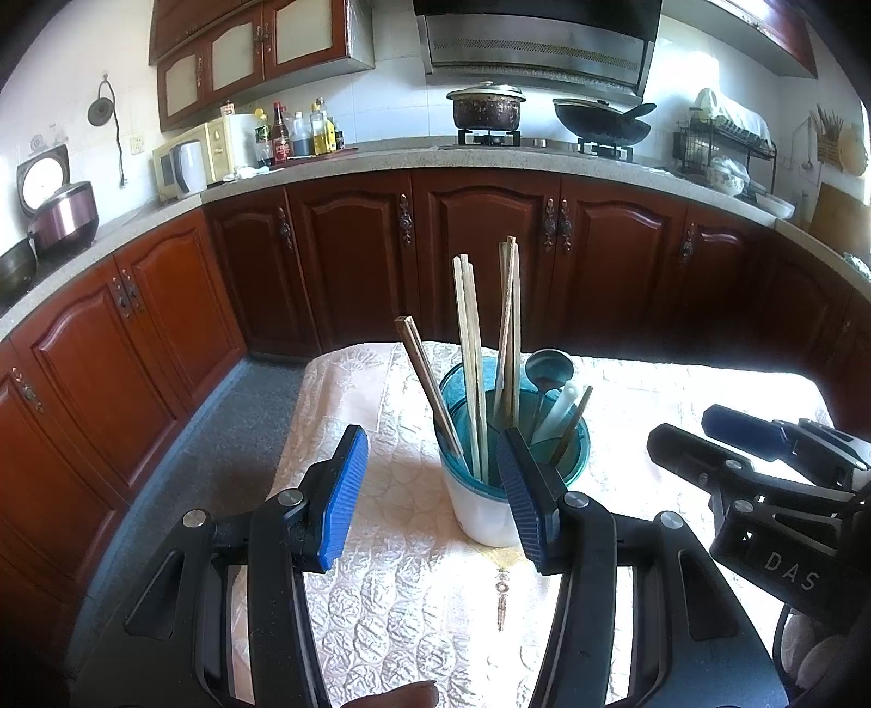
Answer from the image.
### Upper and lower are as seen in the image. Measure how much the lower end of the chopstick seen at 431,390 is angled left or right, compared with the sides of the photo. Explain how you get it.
Ends: lower 462,464; upper 401,316
Result: Right by 23°

